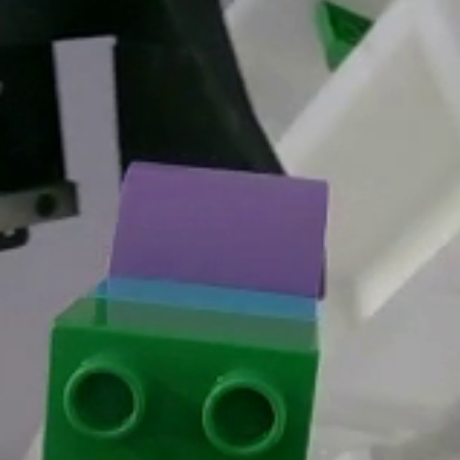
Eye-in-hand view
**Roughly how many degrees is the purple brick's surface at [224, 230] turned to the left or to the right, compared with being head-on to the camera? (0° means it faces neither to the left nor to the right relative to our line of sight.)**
To the right by 5 degrees.

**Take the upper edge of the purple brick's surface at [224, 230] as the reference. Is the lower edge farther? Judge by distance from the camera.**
No.

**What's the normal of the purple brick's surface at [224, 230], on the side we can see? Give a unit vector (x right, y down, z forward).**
(0.08, -0.58, -0.81)

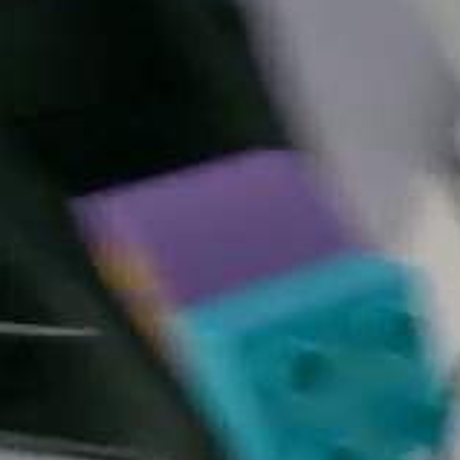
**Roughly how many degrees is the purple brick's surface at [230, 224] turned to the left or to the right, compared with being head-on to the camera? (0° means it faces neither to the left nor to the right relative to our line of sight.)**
To the right by 6 degrees.

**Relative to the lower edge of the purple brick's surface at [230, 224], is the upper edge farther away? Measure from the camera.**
Yes.

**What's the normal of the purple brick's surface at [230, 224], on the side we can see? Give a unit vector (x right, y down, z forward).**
(0.09, -0.61, -0.78)

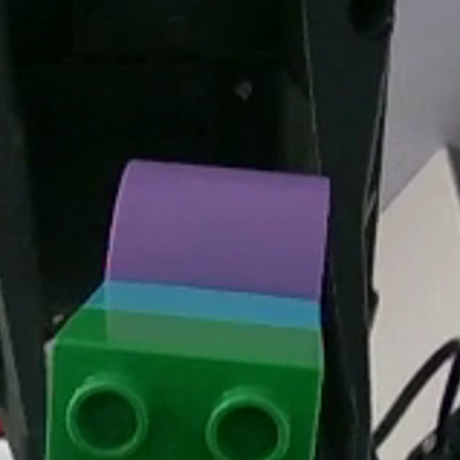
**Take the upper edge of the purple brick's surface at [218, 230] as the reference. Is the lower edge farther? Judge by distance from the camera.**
No.

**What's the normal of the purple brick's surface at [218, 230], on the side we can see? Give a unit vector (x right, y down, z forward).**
(0.01, -0.48, -0.88)

